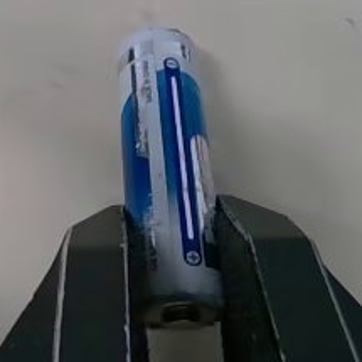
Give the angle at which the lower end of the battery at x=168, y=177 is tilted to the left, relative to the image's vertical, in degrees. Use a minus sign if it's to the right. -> -4
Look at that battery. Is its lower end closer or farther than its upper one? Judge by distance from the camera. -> Closer.
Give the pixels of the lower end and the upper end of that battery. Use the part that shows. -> x=179, y=327 and x=158, y=27
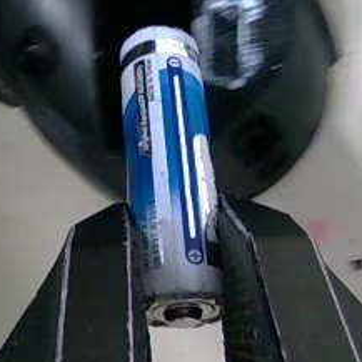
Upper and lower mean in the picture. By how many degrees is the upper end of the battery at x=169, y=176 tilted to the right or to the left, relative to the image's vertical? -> To the left by 6°.
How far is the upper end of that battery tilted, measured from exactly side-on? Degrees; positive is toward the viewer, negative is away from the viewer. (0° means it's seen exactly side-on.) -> -37
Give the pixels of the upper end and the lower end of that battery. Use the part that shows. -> x=154, y=26 and x=184, y=326
